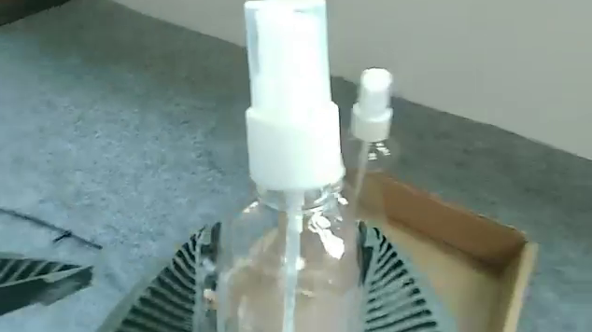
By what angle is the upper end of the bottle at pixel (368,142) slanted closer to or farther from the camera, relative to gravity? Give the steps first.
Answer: Ends: upper (376,68); lower (359,215)
Axis, lower to upper (right, down, forward): (-0.03, -0.71, -0.71)
Up: (0.00, -0.71, -0.71)
Result: 0 deg
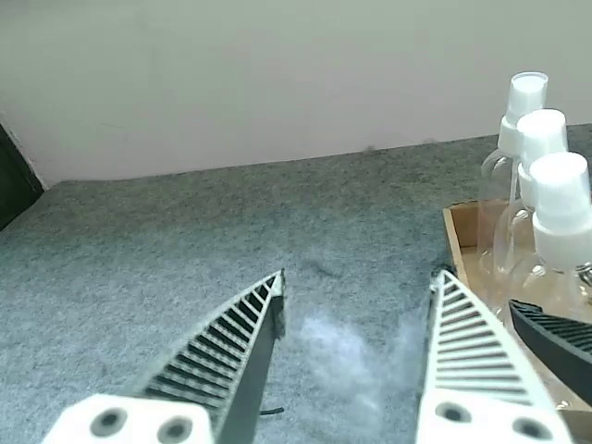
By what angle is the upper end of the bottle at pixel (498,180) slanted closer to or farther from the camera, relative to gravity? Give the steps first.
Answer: Ends: upper (526,71); lower (473,280)
Axis, lower to upper (right, down, forward): (-0.16, -0.67, -0.73)
Up: (-0.21, -0.77, -0.61)
Result: 7 deg closer to the camera
